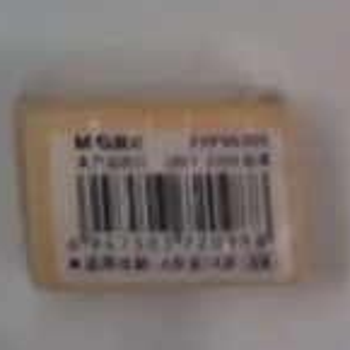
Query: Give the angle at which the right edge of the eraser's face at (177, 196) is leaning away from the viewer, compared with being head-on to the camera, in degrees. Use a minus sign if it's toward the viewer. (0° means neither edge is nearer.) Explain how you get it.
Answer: Normal (right, down, forward): [0.18, 0.11, -0.98]
Result: 11
